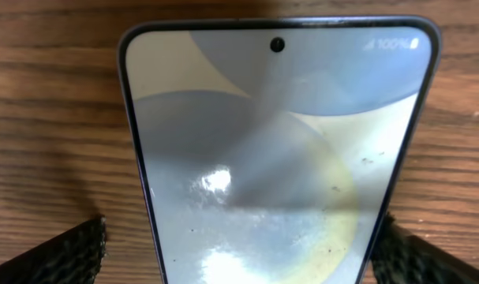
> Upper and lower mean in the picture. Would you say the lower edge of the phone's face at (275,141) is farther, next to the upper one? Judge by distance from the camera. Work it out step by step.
Normal (right, down, forward): (0.02, 0.43, -0.90)
Result: Yes
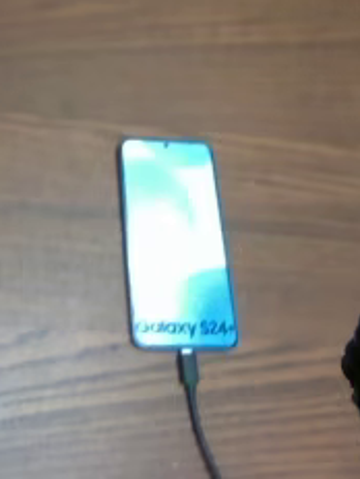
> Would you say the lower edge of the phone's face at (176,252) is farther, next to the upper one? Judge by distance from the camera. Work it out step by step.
Normal (right, down, forward): (0.33, -0.28, -0.90)
Result: No
